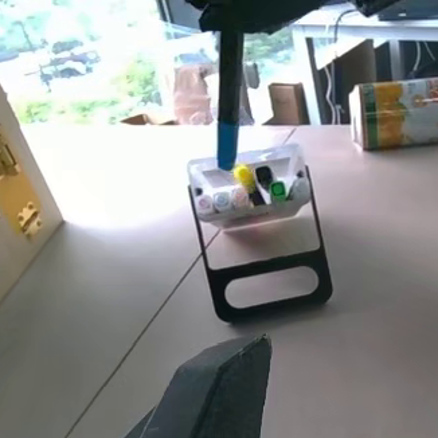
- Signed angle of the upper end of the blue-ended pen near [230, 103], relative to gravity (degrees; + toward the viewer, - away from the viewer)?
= -7
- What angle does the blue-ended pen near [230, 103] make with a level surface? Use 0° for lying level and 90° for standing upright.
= 73 degrees
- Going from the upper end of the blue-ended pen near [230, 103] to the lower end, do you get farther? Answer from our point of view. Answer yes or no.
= yes
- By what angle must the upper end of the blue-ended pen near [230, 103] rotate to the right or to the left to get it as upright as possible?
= turn it left by 15 degrees
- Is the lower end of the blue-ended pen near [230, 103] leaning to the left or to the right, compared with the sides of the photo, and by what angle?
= left by 3 degrees
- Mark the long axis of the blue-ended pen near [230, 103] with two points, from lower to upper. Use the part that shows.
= [226, 169] and [233, 31]
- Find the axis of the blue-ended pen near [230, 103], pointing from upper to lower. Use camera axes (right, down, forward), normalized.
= [-0.06, 0.94, 0.33]
